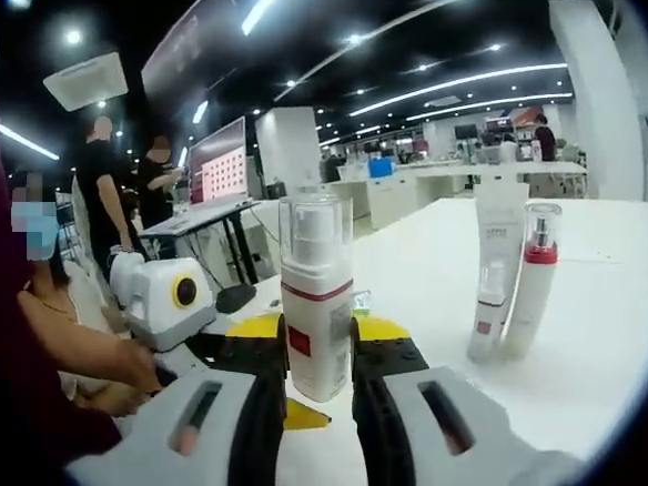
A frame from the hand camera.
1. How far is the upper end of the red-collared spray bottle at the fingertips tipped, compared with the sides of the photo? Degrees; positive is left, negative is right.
1
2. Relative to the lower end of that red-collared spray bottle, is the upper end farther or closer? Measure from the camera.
closer
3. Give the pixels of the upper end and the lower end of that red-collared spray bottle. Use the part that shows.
(x=318, y=194) and (x=320, y=401)
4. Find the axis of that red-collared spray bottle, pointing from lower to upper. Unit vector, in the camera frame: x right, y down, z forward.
(-0.01, -0.98, -0.21)
